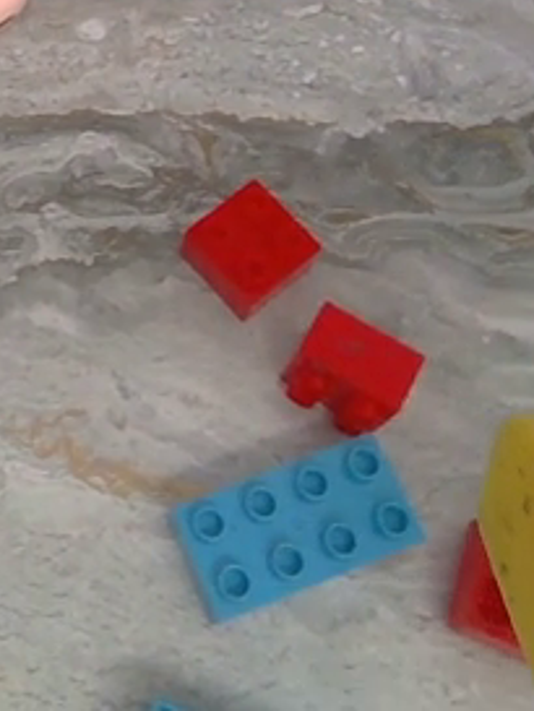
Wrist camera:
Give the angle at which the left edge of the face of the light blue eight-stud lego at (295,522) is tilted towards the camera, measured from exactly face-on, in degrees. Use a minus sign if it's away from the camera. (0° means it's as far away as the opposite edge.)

12

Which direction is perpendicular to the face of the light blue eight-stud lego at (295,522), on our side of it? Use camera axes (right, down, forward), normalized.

x=0.18, y=-0.26, z=-0.95

